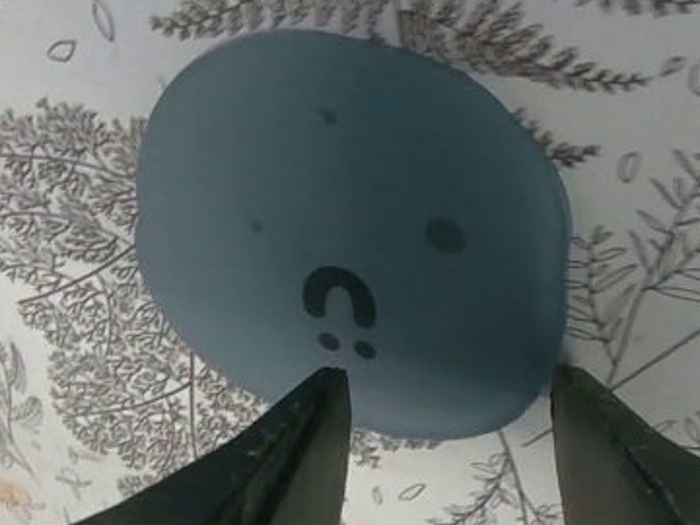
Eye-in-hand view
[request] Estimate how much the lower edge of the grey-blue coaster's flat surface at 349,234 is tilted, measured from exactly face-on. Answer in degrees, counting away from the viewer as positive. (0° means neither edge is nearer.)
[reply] 36
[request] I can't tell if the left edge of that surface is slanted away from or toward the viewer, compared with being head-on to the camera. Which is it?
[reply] away from the viewer
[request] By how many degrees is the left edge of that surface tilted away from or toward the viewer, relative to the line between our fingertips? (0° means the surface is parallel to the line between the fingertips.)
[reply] 19° away from the viewer
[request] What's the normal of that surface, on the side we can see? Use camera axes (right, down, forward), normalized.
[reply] (-0.42, 0.55, -0.72)
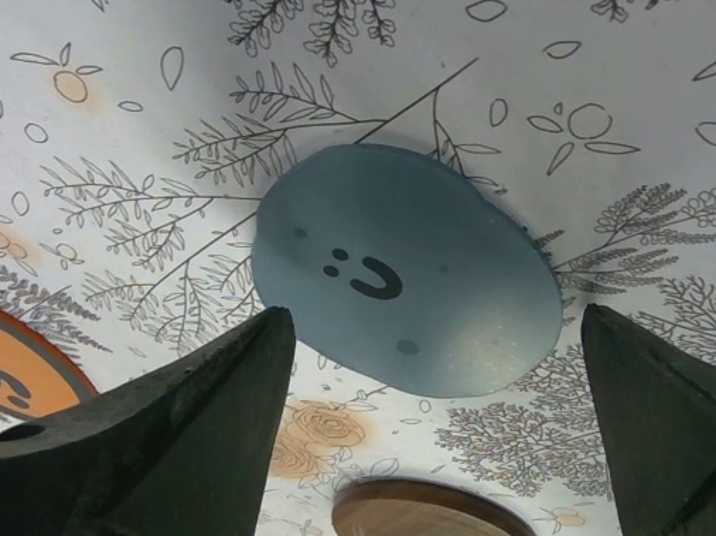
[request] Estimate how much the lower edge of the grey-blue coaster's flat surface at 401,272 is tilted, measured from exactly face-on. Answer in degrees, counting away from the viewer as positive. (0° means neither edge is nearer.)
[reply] 46
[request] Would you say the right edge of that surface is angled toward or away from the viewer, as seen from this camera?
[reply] toward the viewer
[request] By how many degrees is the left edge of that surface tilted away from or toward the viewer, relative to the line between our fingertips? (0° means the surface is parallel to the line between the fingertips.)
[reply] 11° away from the viewer
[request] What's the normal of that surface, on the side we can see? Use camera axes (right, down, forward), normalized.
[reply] (-0.29, 0.69, -0.66)
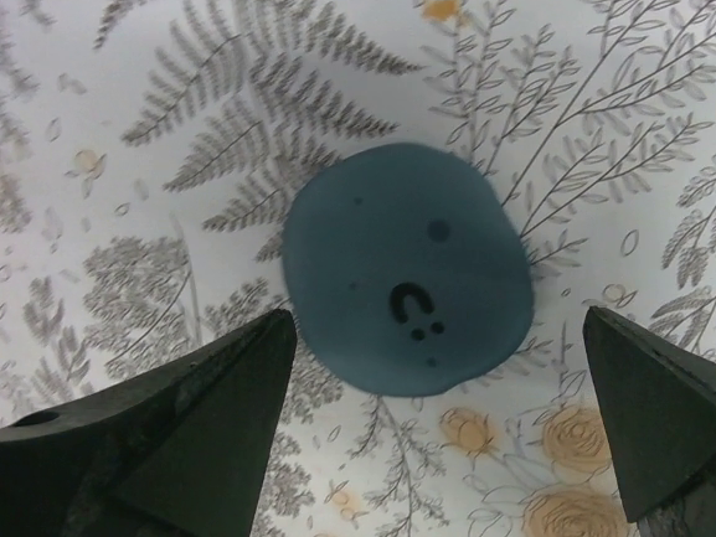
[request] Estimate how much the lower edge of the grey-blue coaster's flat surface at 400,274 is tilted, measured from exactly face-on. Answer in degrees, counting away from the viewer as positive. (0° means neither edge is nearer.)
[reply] 25
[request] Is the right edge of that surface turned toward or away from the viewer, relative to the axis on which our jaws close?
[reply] toward the viewer
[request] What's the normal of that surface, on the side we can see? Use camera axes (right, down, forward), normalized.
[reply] (-0.33, 0.39, -0.86)
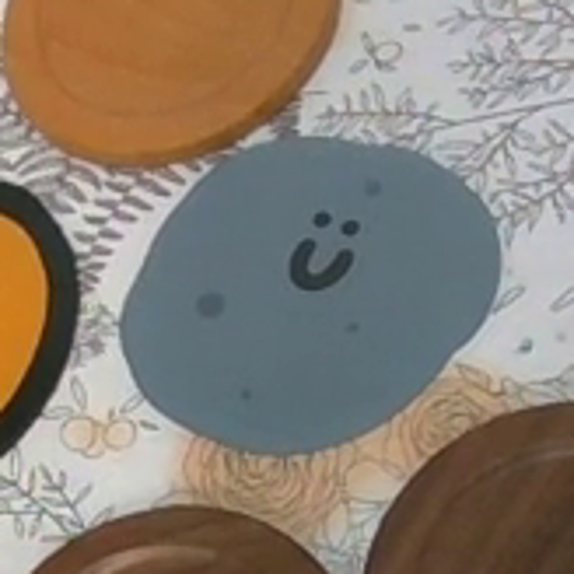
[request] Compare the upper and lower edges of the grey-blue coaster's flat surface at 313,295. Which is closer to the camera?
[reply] the lower edge
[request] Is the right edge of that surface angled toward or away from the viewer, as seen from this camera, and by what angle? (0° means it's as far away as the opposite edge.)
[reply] 11° toward the viewer
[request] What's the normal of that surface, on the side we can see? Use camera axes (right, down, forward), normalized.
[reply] (-0.19, -0.50, -0.85)
